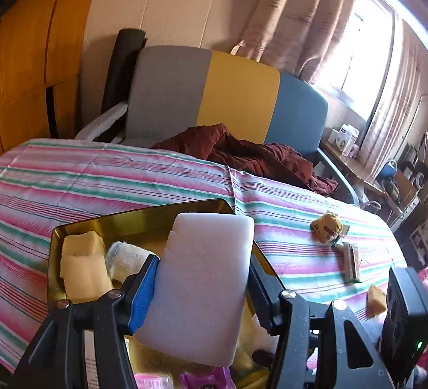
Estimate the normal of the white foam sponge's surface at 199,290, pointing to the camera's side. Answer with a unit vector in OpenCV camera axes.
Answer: (-0.10, -0.63, -0.77)
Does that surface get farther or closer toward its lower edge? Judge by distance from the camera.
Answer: closer
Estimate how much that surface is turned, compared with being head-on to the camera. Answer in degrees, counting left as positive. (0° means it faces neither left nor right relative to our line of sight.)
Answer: 10
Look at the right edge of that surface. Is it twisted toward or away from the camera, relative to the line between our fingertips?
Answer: toward
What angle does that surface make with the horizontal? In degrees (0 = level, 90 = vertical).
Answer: 23 degrees
